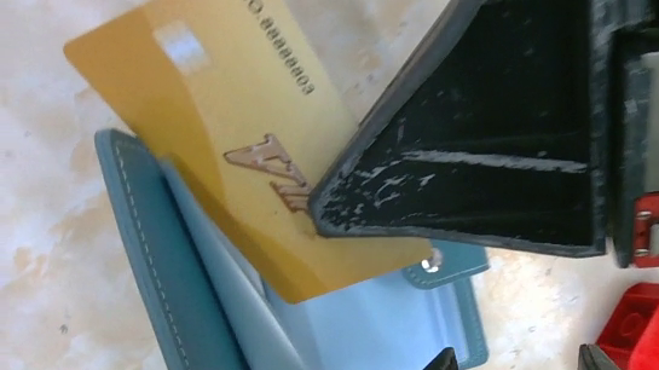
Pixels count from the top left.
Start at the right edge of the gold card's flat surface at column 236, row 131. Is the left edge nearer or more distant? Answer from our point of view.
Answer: More distant.
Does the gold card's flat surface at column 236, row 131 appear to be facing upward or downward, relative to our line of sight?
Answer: Down.
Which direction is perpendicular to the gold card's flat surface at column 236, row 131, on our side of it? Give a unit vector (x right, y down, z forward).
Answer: x=-0.25, y=0.45, z=-0.86
